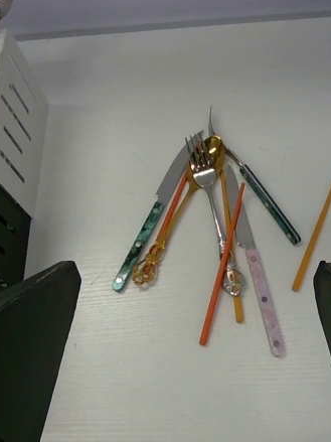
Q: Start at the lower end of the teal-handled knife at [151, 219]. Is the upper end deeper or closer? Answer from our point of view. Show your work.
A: Ends: upper [187, 148]; lower [115, 291]
Axis, lower to upper (right, down, forward): [0.40, -0.83, 0.38]
Result: Deeper
